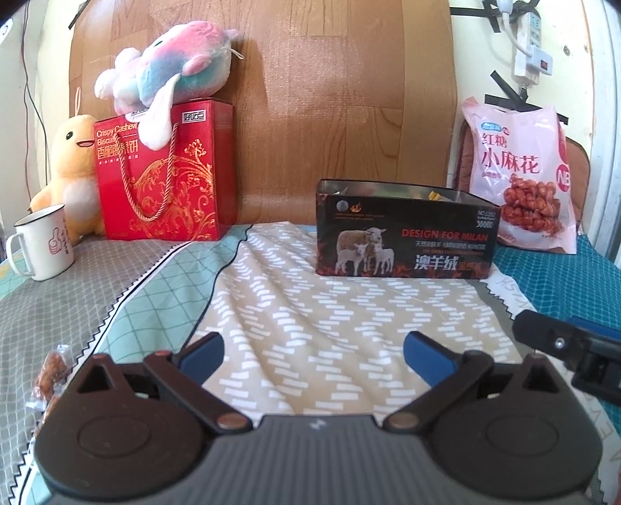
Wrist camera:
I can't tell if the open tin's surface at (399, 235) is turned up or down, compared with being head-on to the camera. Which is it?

Down.

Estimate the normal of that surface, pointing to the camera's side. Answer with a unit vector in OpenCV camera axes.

[-0.05, 0.35, -0.93]

